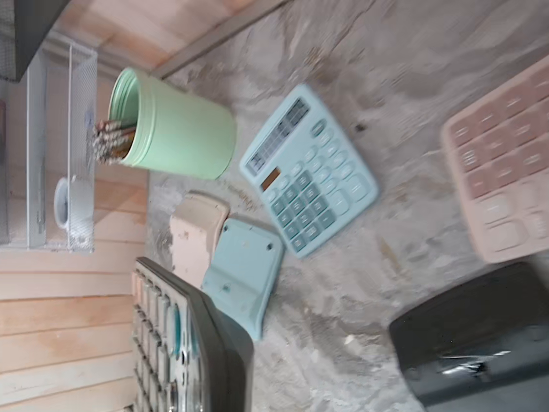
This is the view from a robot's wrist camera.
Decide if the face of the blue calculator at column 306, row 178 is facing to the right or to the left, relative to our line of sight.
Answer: to the left
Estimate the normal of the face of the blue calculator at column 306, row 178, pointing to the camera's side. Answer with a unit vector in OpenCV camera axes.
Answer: [-0.65, 0.02, -0.76]
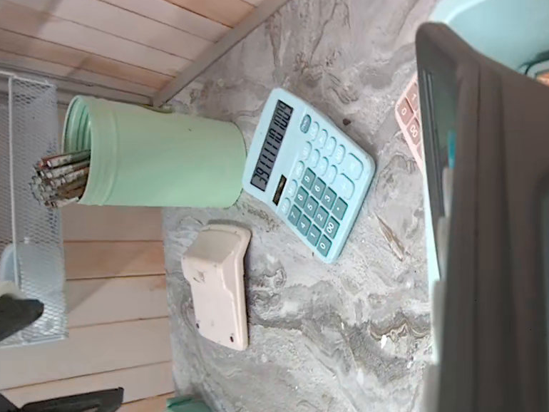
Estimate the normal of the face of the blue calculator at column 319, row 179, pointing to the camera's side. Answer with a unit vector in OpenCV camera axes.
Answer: [-0.79, 0.06, -0.61]
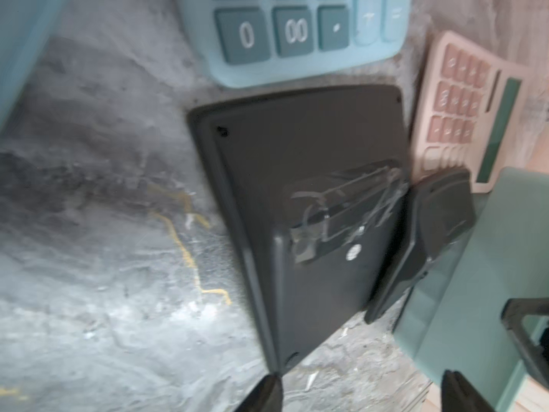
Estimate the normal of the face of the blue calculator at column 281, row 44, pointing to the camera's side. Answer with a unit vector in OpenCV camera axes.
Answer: [0.52, 0.41, -0.75]
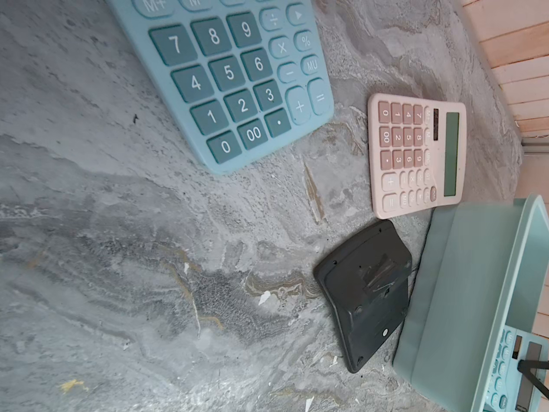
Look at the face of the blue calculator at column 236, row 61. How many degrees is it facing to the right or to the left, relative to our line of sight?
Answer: to the right by 29°
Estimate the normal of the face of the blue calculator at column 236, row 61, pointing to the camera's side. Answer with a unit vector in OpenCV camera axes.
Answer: [0.55, 0.19, -0.82]
